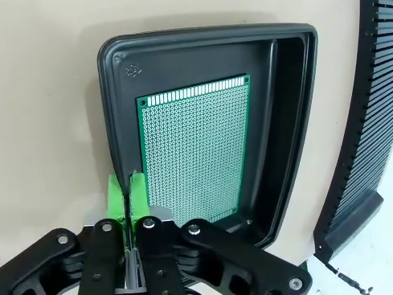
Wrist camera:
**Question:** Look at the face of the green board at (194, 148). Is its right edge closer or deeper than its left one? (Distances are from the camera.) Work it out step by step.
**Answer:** Normal (right, down, forward): x=0.52, y=0.44, z=-0.74
Result: Deeper.

